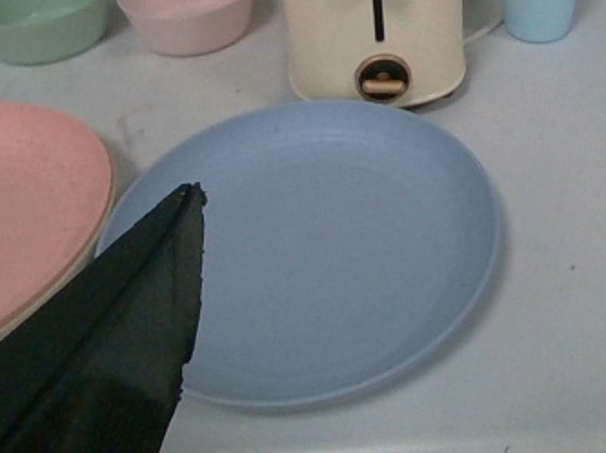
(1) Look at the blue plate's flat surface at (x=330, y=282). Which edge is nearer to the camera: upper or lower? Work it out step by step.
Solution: Normal (right, down, forward): [-0.12, -0.70, -0.70]
Result: The lower edge.
